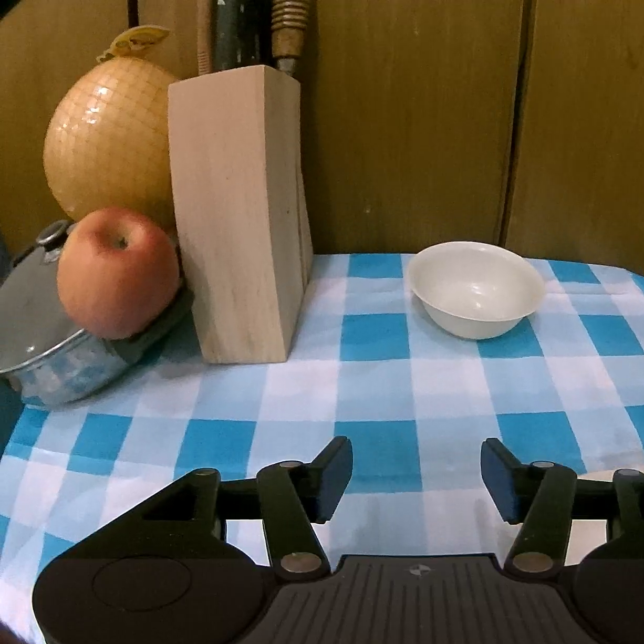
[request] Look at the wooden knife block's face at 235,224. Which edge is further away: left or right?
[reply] The left edge.
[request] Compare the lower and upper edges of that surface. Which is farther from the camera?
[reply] The lower edge.
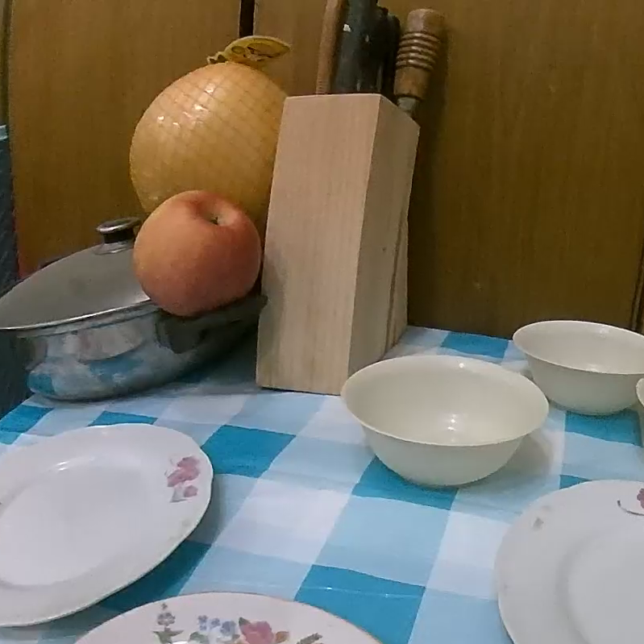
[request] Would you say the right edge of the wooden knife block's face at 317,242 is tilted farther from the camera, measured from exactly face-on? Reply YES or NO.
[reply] NO
